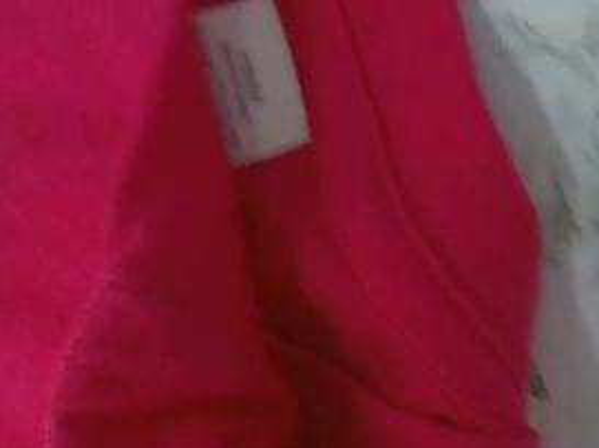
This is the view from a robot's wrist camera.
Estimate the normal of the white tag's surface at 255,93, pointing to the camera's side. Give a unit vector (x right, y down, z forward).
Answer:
x=-0.38, y=-0.06, z=-0.92
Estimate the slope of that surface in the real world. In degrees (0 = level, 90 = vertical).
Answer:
6 degrees
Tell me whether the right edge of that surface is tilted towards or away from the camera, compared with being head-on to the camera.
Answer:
towards
